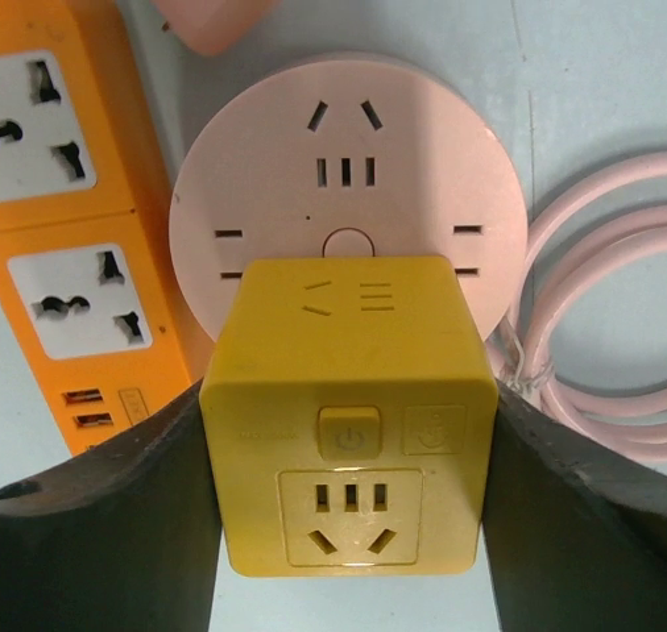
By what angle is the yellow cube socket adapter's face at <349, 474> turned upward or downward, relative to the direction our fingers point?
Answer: up by 28 degrees
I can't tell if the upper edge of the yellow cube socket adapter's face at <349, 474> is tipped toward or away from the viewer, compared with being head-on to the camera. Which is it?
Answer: toward
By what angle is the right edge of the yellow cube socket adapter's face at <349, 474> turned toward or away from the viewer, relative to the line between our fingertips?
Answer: 0 degrees
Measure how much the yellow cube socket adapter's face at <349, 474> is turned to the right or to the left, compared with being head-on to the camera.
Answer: 0 degrees
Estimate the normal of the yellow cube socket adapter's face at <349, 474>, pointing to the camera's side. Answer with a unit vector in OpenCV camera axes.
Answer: x=-0.03, y=0.38, z=-0.92
